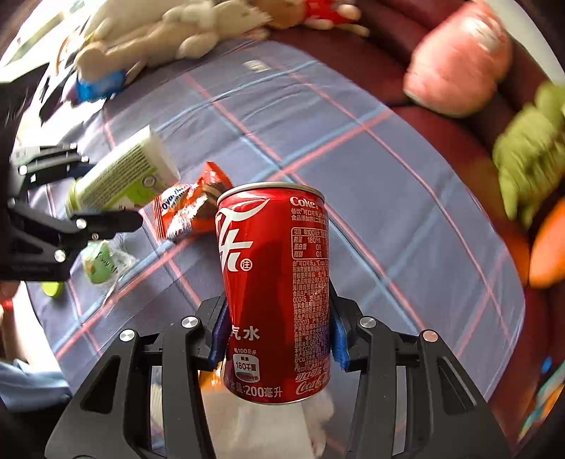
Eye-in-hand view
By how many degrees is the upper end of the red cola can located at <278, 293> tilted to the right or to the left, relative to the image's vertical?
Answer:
Left by 1°
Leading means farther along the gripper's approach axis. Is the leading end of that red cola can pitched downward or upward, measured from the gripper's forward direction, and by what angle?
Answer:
Up by 67°
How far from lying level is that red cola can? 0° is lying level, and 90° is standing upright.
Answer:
11°
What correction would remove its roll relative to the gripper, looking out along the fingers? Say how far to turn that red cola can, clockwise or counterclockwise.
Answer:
Turn it CW by 1°
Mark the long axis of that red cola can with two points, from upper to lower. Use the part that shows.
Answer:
<275, 181> and <280, 403>
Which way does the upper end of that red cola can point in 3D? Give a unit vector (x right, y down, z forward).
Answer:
[-0.02, -0.99, 0.13]
